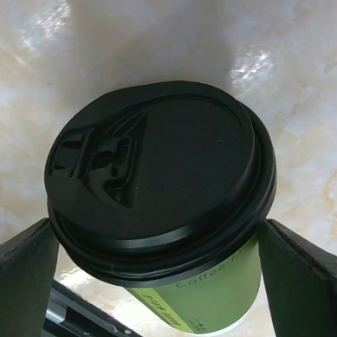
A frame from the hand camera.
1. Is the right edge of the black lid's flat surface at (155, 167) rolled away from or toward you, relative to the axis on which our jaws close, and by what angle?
Toward by 13 degrees
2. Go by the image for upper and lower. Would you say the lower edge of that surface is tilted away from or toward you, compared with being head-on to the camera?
Toward
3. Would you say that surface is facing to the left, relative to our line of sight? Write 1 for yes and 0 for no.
1
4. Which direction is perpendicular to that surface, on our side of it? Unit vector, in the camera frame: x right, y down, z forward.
[-0.20, -0.63, -0.75]
